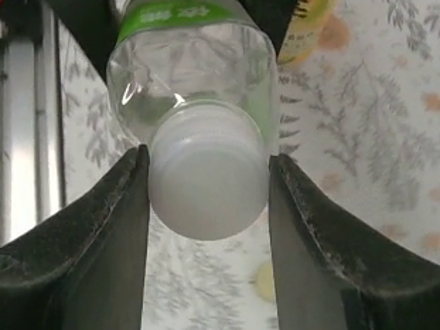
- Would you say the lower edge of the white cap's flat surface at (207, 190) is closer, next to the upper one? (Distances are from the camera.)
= Nope
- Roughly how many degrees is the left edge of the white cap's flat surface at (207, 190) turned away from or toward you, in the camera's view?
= 6° toward me
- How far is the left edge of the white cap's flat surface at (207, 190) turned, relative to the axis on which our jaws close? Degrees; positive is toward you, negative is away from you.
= 6
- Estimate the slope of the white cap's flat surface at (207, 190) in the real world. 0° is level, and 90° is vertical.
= 49°
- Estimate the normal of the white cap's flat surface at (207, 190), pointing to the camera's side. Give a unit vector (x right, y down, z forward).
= x=0.11, y=0.48, z=-0.87
